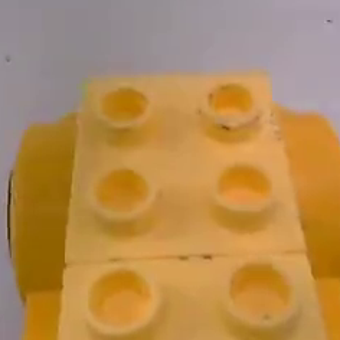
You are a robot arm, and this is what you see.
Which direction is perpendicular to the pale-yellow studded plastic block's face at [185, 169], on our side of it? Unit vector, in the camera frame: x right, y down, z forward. x=-0.05, y=-0.62, z=-0.78
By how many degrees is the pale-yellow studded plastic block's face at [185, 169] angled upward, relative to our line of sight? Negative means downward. 38
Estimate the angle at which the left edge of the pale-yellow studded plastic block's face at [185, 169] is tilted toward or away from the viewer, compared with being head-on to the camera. away from the viewer by 2 deg
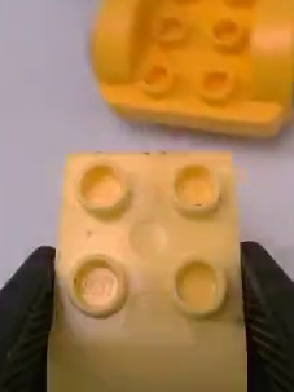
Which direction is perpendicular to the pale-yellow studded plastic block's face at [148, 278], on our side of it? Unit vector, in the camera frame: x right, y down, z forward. x=-0.04, y=-0.24, z=-0.97
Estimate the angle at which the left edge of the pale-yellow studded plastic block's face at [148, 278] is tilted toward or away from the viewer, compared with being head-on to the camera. away from the viewer by 2 deg
